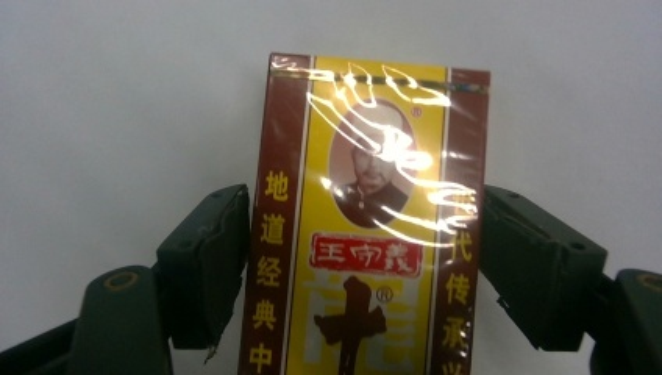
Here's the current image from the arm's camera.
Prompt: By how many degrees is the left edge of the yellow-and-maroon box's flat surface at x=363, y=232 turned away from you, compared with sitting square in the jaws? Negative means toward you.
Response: 1

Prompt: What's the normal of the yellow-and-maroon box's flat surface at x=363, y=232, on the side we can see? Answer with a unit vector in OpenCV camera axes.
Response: x=-0.01, y=-0.02, z=-1.00

